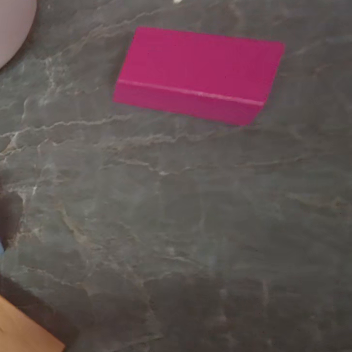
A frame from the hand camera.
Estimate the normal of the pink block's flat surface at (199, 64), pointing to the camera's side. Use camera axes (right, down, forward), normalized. (0.26, -0.40, -0.88)
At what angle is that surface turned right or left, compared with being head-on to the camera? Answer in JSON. {"direction": "right", "degrees": 18}
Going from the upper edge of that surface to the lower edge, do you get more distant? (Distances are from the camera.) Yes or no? no
